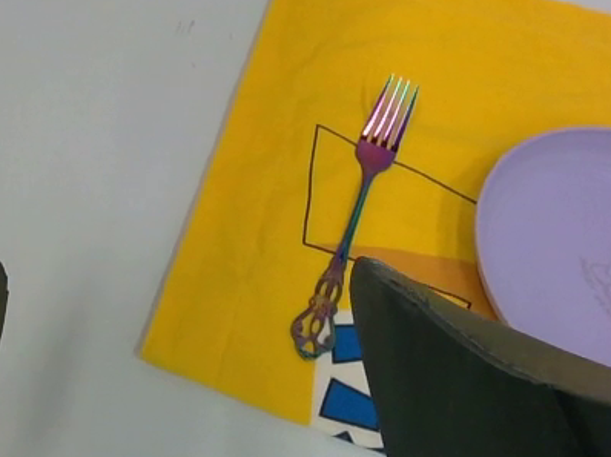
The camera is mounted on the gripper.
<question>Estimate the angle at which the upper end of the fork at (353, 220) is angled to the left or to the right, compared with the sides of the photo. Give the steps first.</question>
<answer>Ends: upper (402, 78); lower (303, 358)
Result: 19 degrees to the right</answer>
